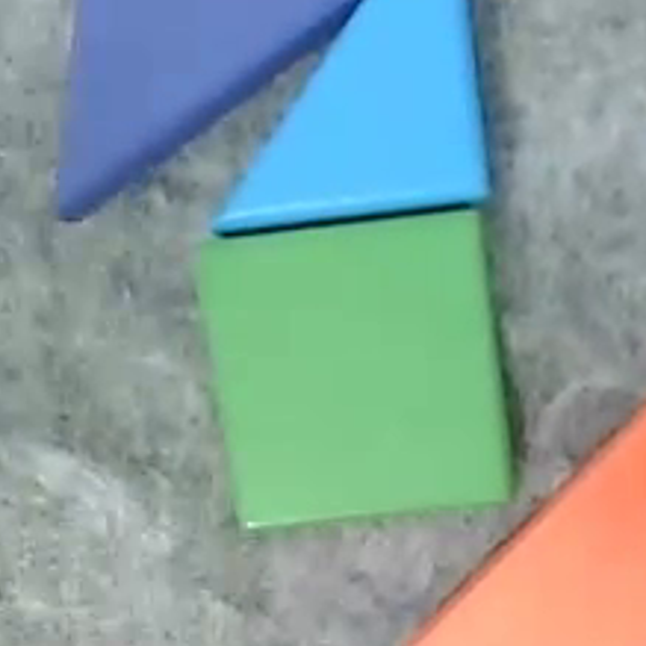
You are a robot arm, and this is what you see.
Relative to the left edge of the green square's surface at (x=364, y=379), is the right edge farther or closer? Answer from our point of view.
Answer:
Closer.
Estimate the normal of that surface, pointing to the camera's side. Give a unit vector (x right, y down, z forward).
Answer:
[-0.18, -0.02, -0.98]
